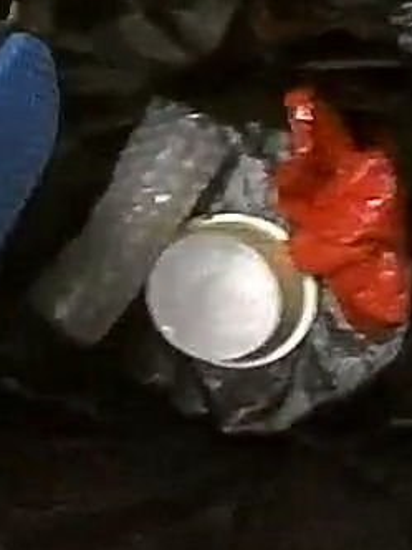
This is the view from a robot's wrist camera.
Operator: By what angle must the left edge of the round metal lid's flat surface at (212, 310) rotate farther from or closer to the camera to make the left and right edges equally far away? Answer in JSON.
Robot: {"turn": "closer", "degrees": 2}
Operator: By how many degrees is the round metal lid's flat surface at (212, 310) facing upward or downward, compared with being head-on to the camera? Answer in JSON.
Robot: {"direction": "down", "degrees": 21}
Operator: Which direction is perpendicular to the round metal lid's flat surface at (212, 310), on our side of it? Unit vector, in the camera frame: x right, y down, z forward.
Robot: x=-0.05, y=0.32, z=-0.94
